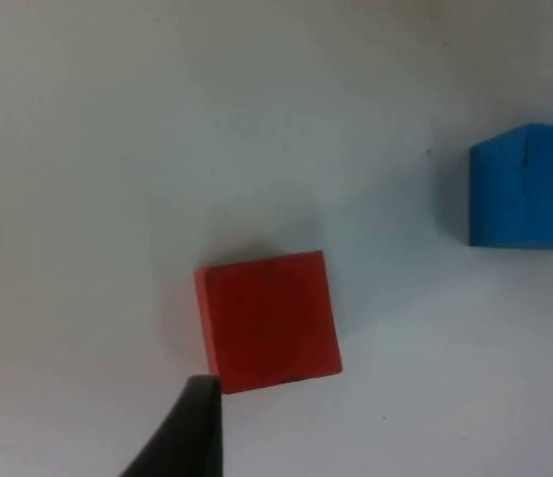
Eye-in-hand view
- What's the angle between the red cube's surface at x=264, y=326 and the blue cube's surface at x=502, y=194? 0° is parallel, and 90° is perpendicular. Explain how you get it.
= Normal (right, down, forward): (0.16, -0.08, -0.98)
Other normal: (-0.98, -0.01, -0.19)
Result: 88 degrees
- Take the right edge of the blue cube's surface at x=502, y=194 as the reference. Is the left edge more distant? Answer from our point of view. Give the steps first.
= Normal (right, down, forward): (-0.98, -0.01, -0.19)
Result: Yes
